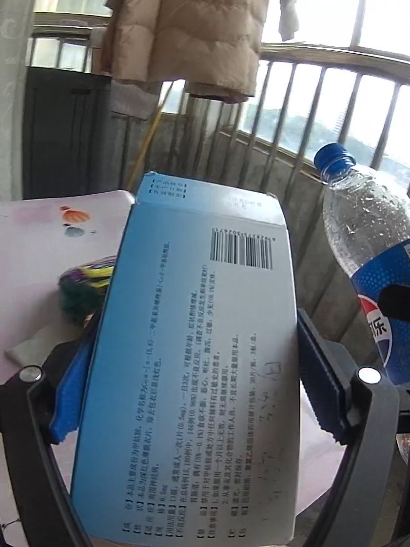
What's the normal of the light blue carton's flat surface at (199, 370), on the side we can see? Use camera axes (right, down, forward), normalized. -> [0.15, -0.54, -0.83]
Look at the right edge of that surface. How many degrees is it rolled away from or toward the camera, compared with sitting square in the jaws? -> 7° away
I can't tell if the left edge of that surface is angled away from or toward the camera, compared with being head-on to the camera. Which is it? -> toward
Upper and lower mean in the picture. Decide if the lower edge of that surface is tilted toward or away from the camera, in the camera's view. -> toward
